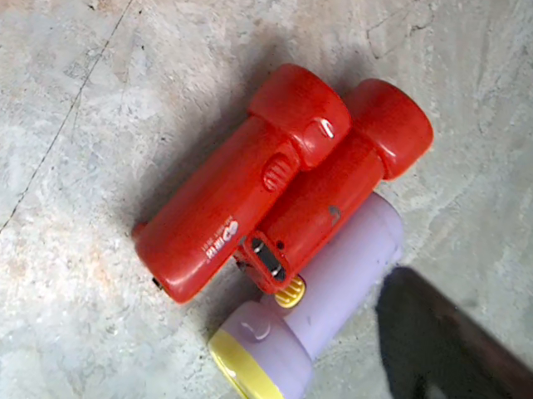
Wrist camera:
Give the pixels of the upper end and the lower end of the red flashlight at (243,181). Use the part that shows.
(328,85) and (155,281)
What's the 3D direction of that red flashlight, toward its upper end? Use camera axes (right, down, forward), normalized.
(0.68, -0.71, 0.17)
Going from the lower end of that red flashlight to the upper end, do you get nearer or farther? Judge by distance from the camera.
Farther.
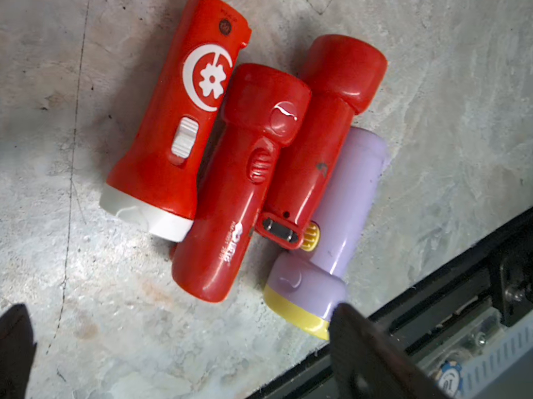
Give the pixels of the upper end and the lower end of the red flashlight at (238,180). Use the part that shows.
(277,70) and (197,297)
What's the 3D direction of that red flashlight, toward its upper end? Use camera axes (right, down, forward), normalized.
(0.37, -0.93, -0.10)
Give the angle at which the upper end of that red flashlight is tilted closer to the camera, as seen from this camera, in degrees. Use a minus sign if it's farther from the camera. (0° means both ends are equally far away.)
5
